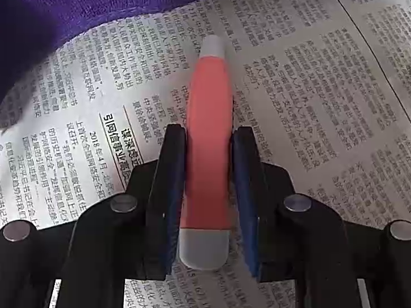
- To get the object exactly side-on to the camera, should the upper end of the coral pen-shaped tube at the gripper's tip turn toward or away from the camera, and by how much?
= turn it 11° toward the camera
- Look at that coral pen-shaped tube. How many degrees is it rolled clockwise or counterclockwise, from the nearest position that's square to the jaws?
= 4° clockwise
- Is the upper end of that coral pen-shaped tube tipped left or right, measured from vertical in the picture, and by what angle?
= 3° right
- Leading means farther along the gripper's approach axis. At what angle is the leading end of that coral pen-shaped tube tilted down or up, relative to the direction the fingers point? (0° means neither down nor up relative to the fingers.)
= 47° up
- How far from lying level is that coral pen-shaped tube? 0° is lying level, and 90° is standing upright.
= 2°
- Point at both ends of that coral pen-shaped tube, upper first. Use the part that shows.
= column 213, row 35 and column 203, row 269
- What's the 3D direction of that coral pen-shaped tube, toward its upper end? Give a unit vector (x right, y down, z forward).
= (0.05, -0.98, 0.17)
